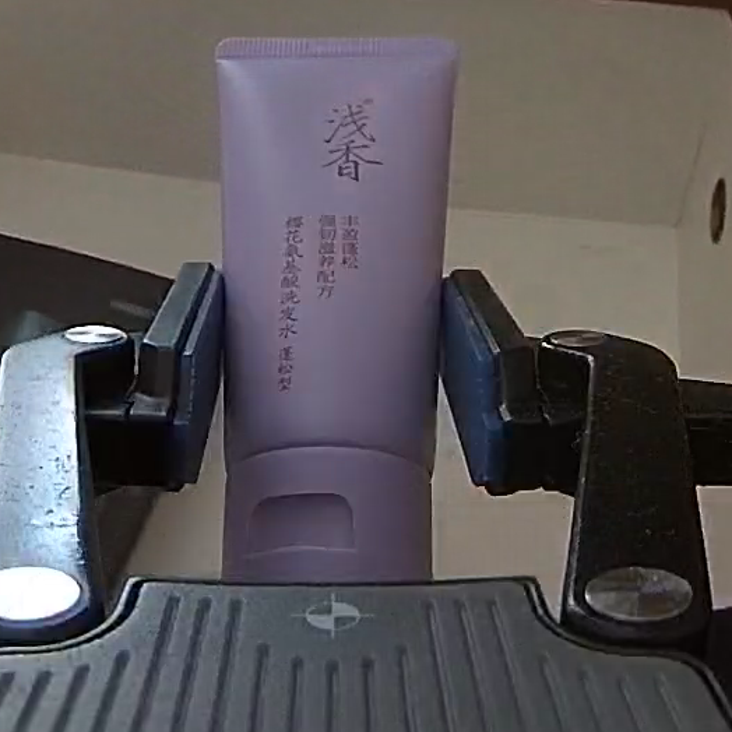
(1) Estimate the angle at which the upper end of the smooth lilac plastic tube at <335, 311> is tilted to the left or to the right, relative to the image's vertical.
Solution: 2° right
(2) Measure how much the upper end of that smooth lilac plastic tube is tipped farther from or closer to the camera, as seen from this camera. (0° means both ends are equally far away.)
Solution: 7° closer
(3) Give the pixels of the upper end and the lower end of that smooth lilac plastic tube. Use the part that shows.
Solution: <344, 37> and <326, 583>
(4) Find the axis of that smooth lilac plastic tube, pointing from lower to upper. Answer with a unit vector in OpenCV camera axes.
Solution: [0.03, -0.98, -0.17]
